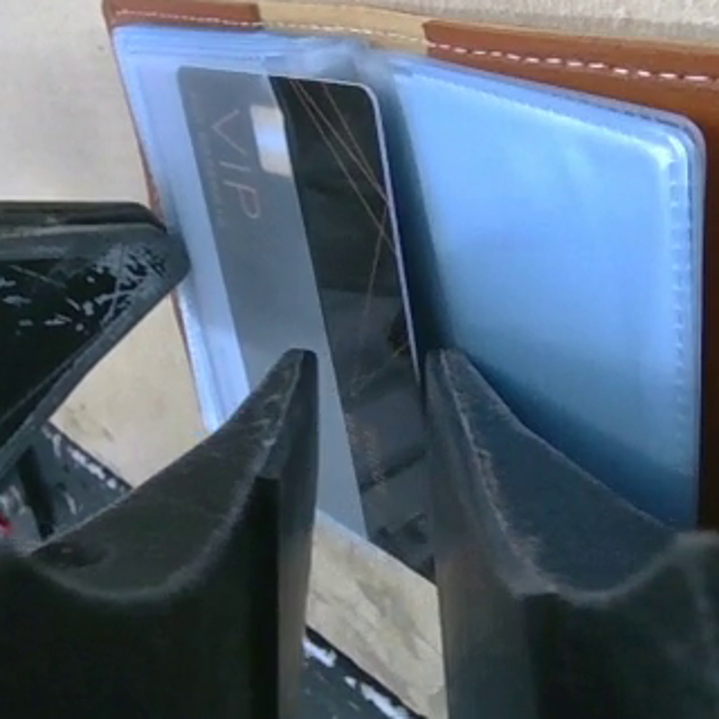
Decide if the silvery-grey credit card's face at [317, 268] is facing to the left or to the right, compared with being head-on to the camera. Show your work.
Normal (right, down, forward): (-0.74, 0.43, -0.51)
Result: to the left
